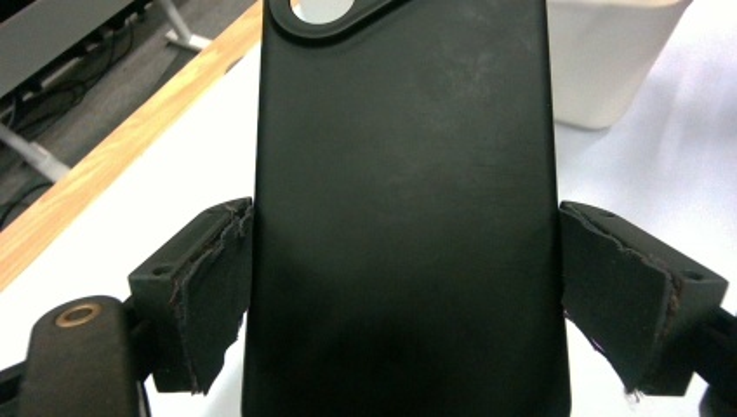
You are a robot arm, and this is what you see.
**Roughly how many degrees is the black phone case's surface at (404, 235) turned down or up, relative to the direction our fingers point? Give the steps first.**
Normal (right, down, forward): [-0.02, -0.18, -0.98]
Fingers: [0.00, -0.30, 0.95]
Result: Up by 28 degrees

